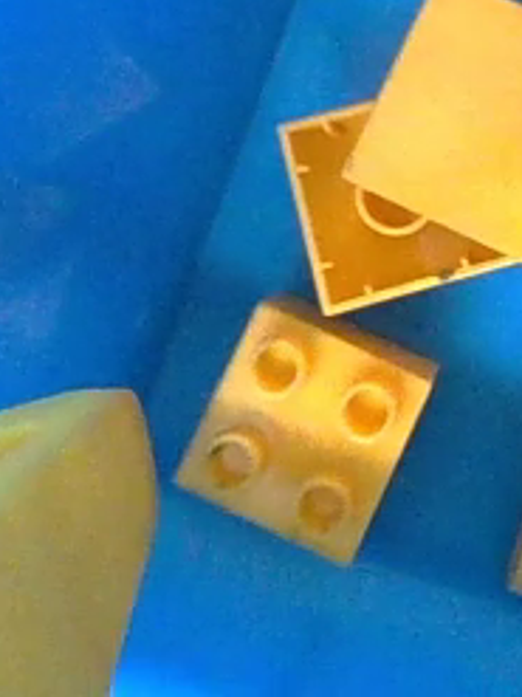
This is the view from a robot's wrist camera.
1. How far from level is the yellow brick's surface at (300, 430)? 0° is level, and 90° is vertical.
3 degrees
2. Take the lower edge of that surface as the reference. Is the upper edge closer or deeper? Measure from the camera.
closer
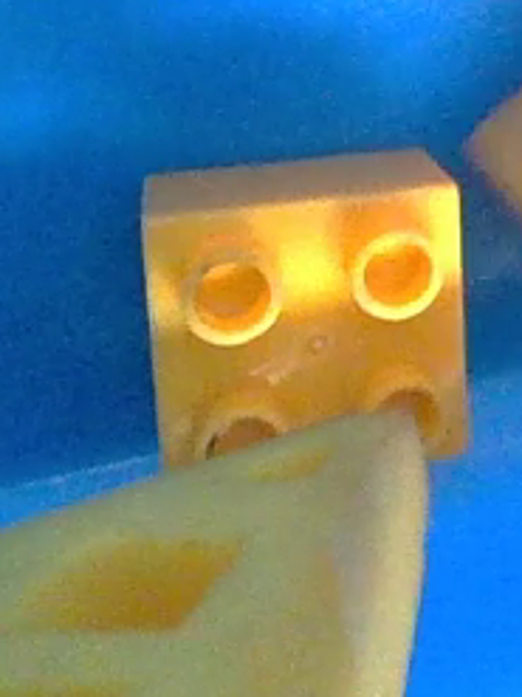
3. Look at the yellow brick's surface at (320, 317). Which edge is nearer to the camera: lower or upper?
upper
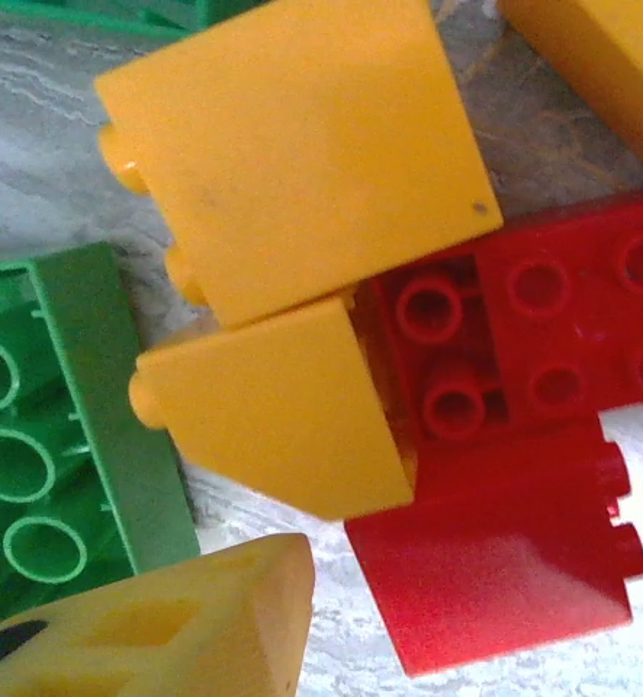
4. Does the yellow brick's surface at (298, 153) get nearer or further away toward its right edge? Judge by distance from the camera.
nearer
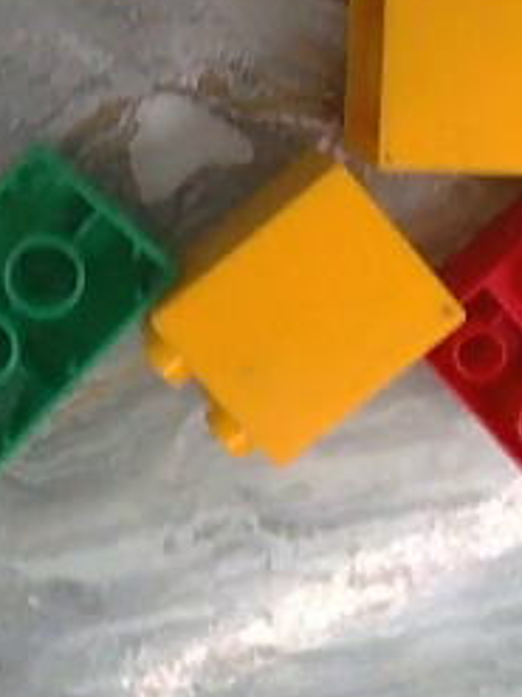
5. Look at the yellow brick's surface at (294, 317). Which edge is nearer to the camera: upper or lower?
upper
